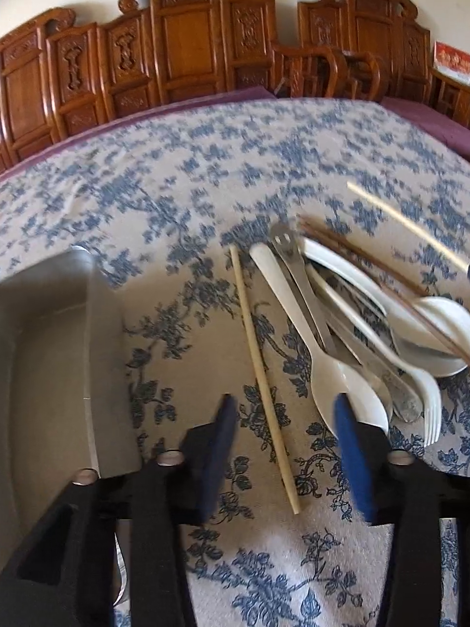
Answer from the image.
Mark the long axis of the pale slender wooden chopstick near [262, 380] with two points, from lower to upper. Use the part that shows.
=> [297, 514] and [232, 245]
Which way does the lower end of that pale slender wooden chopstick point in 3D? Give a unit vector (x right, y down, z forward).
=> (0.16, 0.80, -0.58)
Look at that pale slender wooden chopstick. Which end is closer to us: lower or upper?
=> lower
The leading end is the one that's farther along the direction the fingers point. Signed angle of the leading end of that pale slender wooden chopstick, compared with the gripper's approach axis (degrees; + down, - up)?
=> -43
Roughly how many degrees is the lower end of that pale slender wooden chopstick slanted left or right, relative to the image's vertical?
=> 14 degrees right
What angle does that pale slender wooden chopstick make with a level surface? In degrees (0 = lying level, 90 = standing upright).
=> 0 degrees
